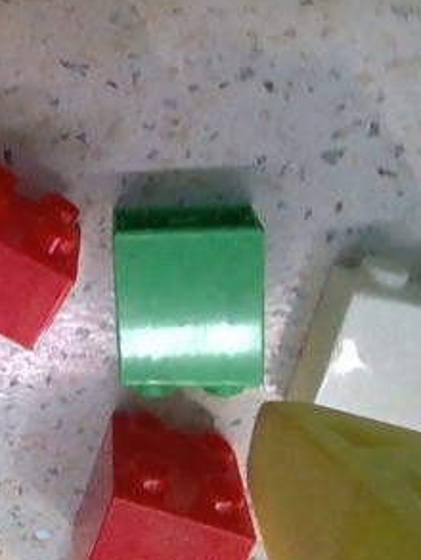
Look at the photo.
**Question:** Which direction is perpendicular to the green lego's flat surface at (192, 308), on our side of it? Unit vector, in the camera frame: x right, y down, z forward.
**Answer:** (0.11, 0.40, -0.91)

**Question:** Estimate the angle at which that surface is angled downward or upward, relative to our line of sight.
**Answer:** Down by 26°

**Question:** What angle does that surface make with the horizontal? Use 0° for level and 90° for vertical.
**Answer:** 0°

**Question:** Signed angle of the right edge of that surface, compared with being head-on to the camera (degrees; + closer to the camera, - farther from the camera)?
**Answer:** -5

